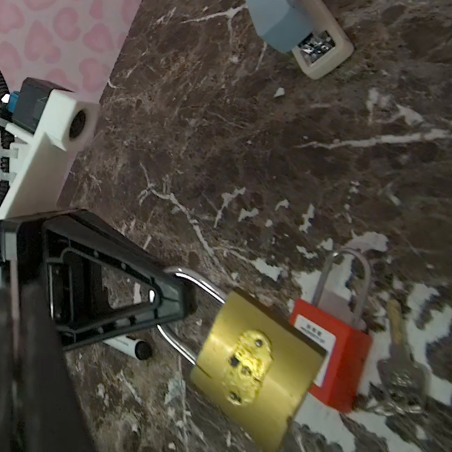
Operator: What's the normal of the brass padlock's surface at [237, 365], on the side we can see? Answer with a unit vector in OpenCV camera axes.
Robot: [-0.57, -0.13, -0.81]
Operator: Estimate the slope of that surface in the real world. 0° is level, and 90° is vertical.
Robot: 14°
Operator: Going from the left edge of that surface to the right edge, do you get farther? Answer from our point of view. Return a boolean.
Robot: false
